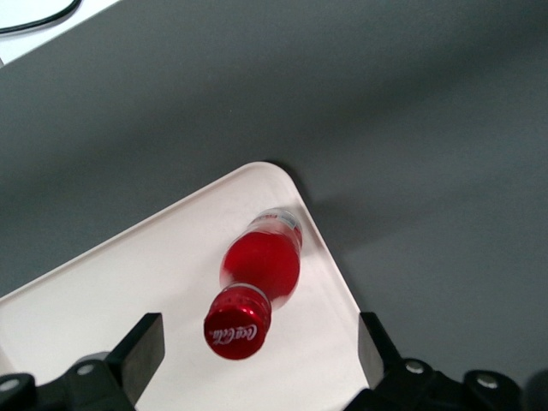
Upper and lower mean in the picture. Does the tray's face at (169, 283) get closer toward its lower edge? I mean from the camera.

no

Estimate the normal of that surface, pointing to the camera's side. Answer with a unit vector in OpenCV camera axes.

[-0.06, 0.12, -0.99]

